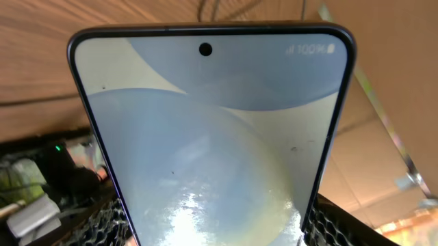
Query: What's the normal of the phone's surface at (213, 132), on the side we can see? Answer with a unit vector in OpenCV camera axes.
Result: x=-0.03, y=0.48, z=-0.88
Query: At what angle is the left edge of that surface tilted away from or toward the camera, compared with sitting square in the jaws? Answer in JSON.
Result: {"direction": "away", "degrees": 1}
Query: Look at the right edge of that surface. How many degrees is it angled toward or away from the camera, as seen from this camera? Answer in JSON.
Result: {"direction": "toward", "degrees": 3}
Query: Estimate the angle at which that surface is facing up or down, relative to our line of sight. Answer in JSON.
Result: {"direction": "down", "degrees": 31}
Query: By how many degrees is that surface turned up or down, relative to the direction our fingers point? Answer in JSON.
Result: {"direction": "down", "degrees": 2}
